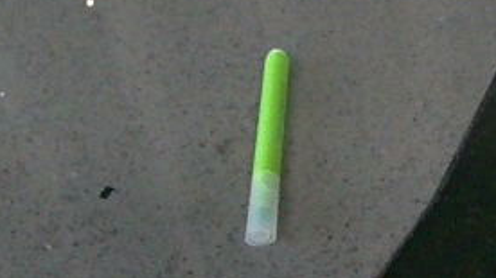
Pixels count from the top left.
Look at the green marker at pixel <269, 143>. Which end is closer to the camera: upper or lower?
Lower.
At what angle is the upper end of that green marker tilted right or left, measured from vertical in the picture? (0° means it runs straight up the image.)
Right by 5 deg.
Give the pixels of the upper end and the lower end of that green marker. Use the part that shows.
<278, 49> and <260, 244>
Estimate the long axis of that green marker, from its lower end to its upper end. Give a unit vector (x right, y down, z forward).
x=0.06, y=-0.76, z=0.64
